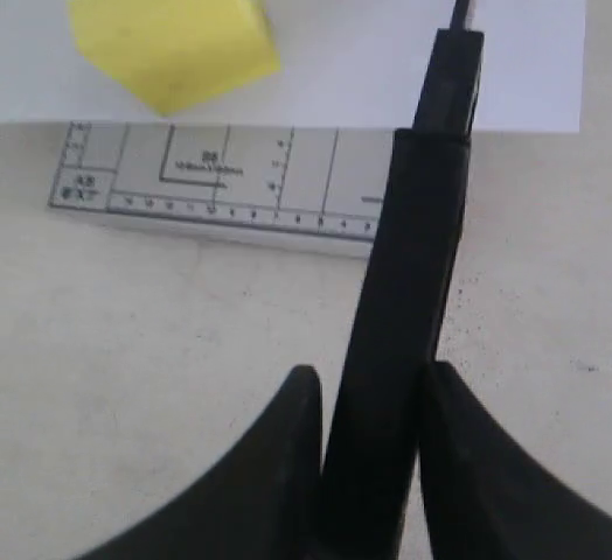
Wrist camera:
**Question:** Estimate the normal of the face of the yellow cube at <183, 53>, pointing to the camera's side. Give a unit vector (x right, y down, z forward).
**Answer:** x=0.29, y=0.93, z=-0.22

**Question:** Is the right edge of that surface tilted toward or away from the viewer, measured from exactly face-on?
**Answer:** Away

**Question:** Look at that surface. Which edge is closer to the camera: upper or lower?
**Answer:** The upper edge

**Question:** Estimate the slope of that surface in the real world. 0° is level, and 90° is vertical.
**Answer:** 88°

